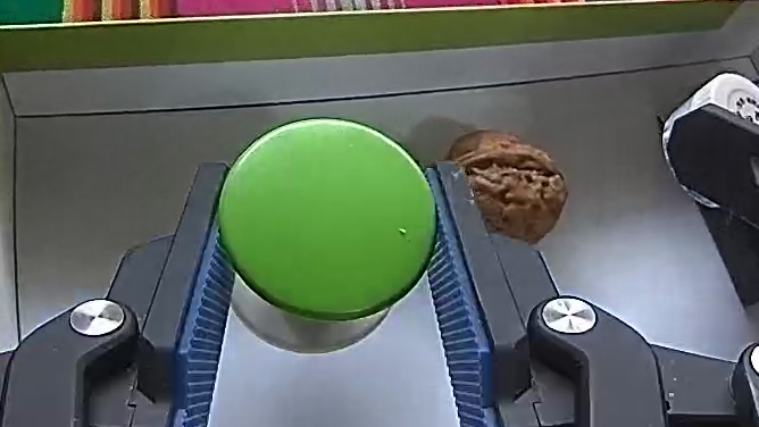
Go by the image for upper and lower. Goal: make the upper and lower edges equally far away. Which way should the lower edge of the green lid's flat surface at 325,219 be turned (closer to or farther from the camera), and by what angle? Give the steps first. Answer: Normal (right, down, forward): (0.15, -0.34, -0.93)
Result: Turn it 19 degrees farther from the camera.
